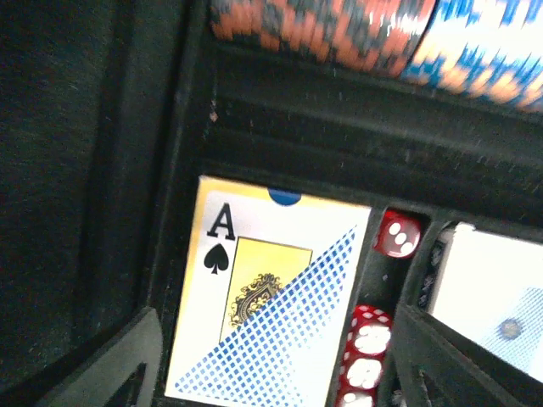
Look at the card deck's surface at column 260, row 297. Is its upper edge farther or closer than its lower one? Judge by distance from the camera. closer
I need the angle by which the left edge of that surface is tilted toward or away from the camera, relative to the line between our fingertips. toward by 1 degree
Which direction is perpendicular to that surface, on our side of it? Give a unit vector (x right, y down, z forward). [0.01, 0.12, -0.99]
